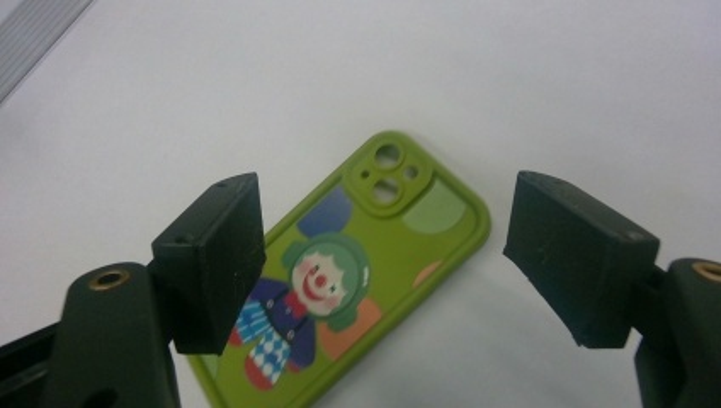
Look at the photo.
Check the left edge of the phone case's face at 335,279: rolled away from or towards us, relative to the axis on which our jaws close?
Away.
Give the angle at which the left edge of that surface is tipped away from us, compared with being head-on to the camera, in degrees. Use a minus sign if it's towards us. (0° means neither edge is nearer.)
19
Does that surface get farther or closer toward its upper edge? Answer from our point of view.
Farther.
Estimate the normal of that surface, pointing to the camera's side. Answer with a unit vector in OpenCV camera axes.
(-0.27, -0.34, -0.90)
